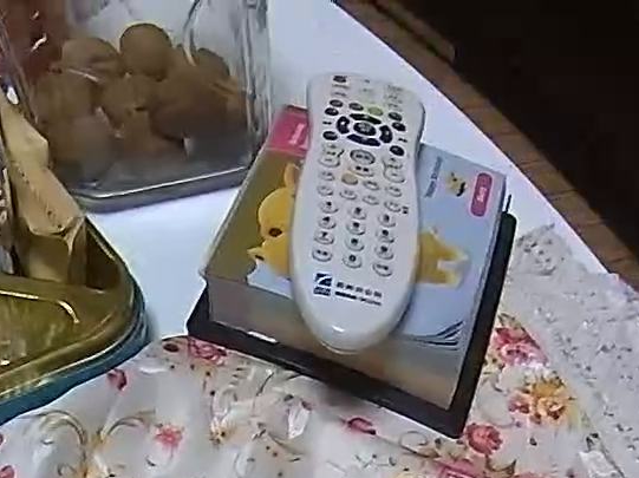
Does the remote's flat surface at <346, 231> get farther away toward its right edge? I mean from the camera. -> Yes
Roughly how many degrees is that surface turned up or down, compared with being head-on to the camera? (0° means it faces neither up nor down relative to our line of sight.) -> Up by 47 degrees
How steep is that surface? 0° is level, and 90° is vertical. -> 2 degrees
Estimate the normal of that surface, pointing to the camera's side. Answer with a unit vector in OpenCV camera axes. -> x=0.08, y=-0.72, z=-0.69
